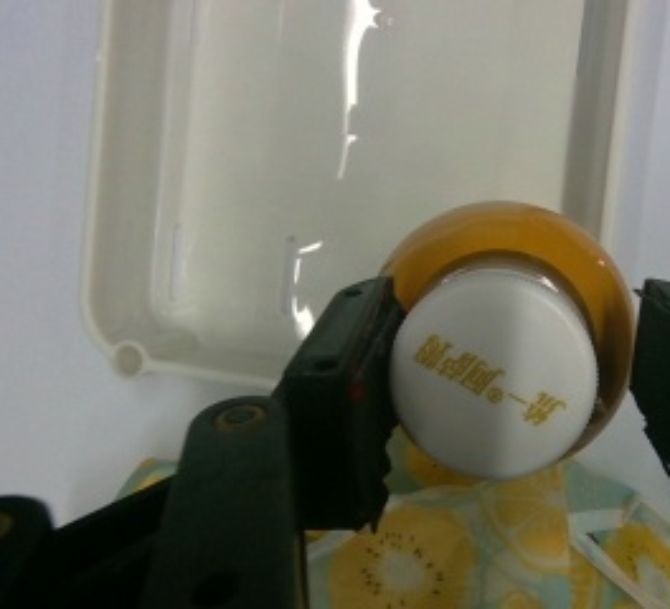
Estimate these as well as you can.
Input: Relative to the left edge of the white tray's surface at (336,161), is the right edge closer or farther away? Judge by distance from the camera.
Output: Closer.
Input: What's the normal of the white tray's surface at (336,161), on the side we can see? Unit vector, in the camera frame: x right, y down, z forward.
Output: [-0.30, 0.06, -0.95]
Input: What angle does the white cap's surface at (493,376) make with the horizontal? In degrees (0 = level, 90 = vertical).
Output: 6°.
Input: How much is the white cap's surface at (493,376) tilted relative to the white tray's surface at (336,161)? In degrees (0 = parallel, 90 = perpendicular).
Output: 7°.
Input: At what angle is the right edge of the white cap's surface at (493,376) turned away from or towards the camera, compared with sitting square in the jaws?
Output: 7° towards.
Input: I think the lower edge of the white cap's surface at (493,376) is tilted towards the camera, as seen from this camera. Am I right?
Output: No.
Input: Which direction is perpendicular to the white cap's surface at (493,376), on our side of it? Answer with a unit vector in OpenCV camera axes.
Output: [-0.34, 0.17, -0.93]
